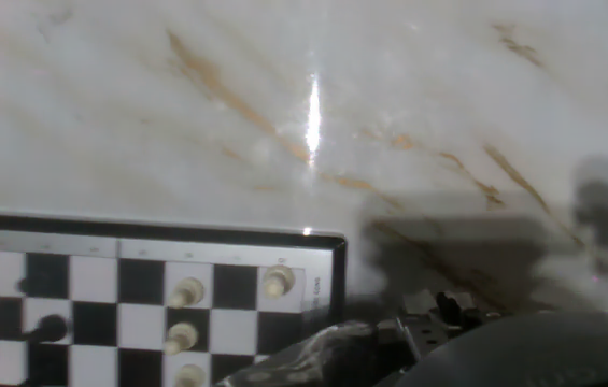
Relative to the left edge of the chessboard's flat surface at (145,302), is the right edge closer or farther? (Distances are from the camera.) closer
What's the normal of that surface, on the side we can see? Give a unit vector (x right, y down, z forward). x=-0.08, y=0.07, z=-0.99
